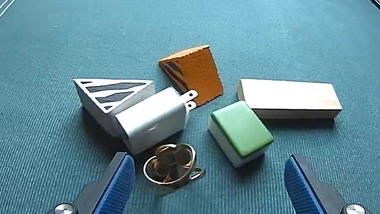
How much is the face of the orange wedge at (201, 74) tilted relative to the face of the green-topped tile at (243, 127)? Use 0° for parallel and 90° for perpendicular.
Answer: 43 deg
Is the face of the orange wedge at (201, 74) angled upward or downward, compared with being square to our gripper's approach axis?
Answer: upward
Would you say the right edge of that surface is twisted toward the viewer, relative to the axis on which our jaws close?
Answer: no
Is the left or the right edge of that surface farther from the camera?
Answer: the right edge
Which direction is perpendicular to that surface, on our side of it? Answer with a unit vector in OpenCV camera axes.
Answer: x=0.46, y=0.06, z=-0.89
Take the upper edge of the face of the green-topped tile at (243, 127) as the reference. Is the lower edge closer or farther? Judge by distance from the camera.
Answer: closer
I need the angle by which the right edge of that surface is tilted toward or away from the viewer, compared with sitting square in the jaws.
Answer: away from the viewer by 8 deg
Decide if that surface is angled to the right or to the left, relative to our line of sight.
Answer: to the right
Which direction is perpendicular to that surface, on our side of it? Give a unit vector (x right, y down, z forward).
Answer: x=0.10, y=-0.57, z=-0.81
